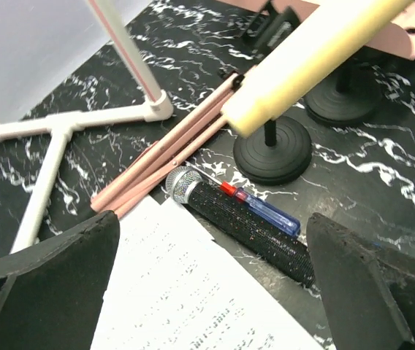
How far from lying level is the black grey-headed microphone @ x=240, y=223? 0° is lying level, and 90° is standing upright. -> 2 degrees
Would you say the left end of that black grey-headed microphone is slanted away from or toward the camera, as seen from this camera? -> Away
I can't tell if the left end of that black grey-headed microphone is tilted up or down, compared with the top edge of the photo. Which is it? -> Up
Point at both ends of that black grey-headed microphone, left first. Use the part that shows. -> x=169, y=173 and x=317, y=276
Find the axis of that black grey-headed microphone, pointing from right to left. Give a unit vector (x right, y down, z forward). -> x=-0.75, y=-0.49, z=0.45
